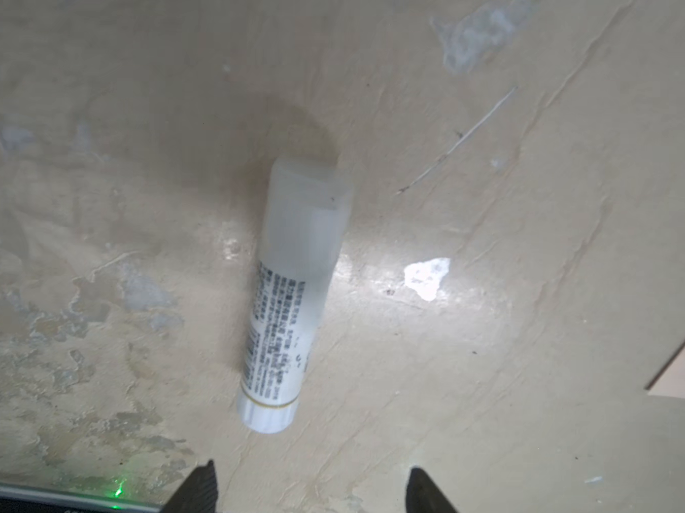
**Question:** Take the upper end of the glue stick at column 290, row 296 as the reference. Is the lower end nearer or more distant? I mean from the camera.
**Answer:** more distant

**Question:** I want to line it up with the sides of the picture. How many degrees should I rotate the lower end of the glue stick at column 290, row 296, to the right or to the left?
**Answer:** turn it 12 deg to the right

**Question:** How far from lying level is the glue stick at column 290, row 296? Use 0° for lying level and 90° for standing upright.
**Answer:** 2 deg

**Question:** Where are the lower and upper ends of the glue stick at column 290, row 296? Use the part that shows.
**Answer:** column 262, row 433 and column 317, row 160

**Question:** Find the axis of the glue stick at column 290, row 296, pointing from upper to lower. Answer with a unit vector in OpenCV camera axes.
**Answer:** x=-0.25, y=0.89, z=0.38

